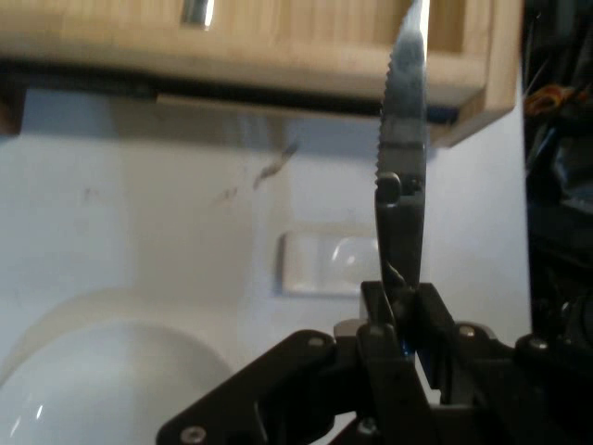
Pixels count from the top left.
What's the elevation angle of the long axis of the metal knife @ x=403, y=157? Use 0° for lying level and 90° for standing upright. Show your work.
Ends: upper x=408, y=0; lower x=399, y=302
Axis, lower to upper (right, down, forward): [-0.01, -0.99, -0.17]
Up: [0.07, -0.09, -0.99]
Result: 15°
